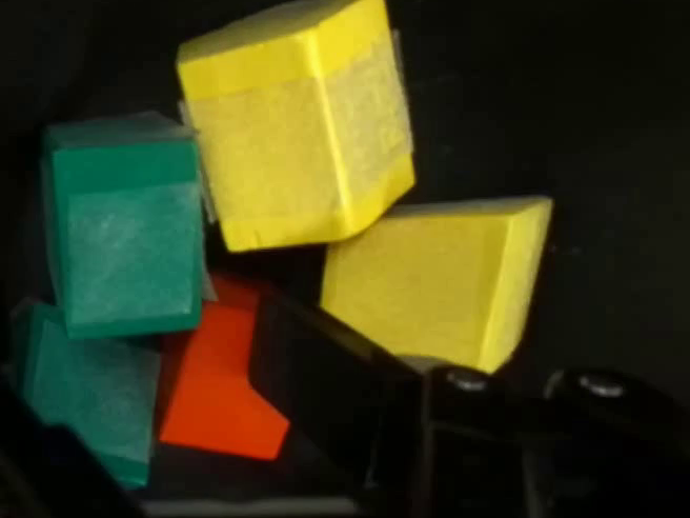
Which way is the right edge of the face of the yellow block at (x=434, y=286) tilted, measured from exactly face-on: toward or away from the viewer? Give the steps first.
Normal (right, down, forward): x=-0.43, y=0.19, z=-0.88
Result: toward

